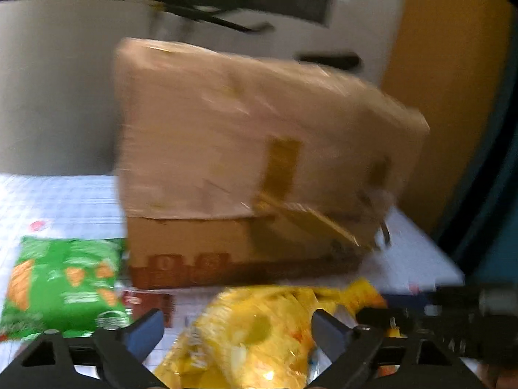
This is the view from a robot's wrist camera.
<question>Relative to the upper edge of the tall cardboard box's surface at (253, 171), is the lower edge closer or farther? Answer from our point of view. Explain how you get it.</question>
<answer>Normal (right, down, forward): [0.32, 0.53, -0.79]
Result: Farther</answer>
